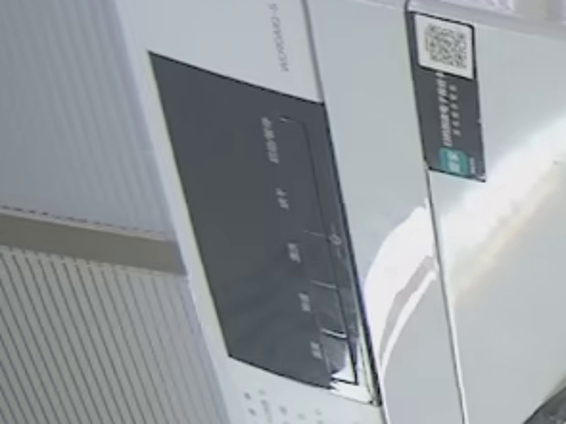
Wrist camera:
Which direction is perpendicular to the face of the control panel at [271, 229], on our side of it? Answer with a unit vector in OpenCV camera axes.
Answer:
x=-0.63, y=0.41, z=-0.66
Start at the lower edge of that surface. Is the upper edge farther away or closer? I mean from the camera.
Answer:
Closer.
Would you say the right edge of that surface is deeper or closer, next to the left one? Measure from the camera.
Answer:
Closer.
